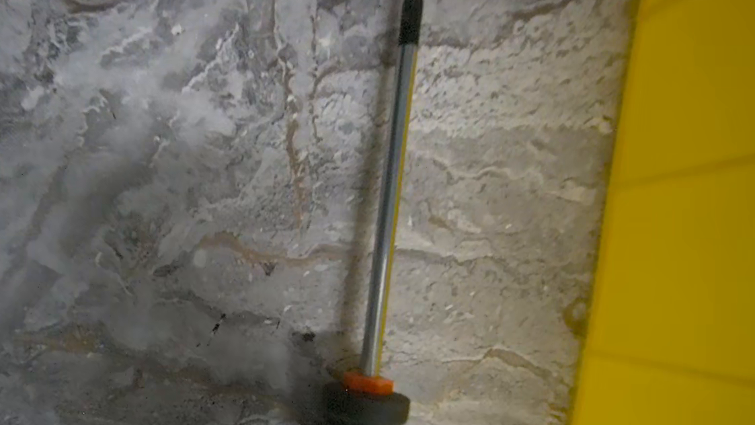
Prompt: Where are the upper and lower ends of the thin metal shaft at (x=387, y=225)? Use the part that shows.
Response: (x=408, y=42) and (x=368, y=375)

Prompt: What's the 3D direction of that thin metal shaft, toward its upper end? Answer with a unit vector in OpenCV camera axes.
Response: x=0.08, y=-0.97, z=0.22

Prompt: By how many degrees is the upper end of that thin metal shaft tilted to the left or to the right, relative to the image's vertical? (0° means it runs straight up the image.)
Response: 7 degrees right

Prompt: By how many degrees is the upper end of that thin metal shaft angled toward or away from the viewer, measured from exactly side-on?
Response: 12 degrees away

